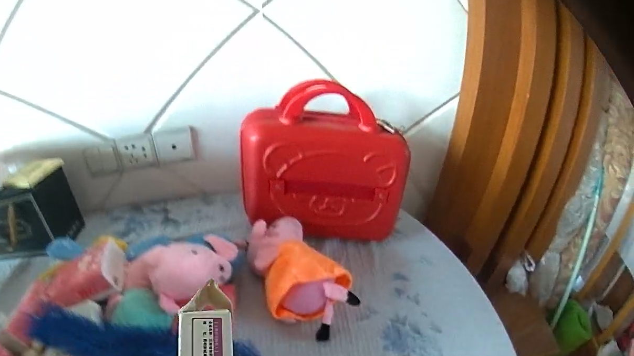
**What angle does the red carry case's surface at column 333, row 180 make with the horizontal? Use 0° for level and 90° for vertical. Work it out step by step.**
Normal (right, down, forward): (0.13, 0.41, -0.90)
Up: (0.11, -0.88, -0.46)
Result: 86°

